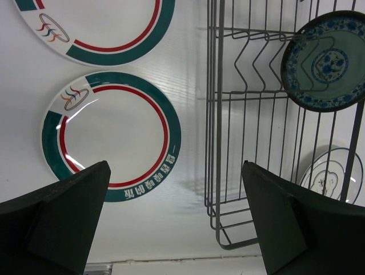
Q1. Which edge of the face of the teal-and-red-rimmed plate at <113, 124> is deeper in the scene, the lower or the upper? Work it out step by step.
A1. Normal (right, down, forward): [0.29, 0.26, -0.92]
Result: the lower edge

